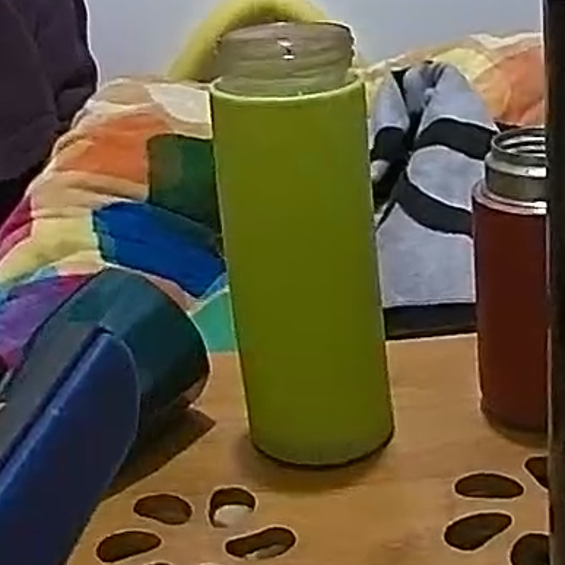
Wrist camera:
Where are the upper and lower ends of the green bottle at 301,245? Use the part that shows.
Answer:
280,24 and 332,465
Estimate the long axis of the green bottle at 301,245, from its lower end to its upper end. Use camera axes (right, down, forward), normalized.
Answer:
[-0.11, -0.91, -0.40]
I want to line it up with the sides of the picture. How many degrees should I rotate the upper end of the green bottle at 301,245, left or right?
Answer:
turn it 7° right
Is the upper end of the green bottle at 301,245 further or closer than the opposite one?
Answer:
closer
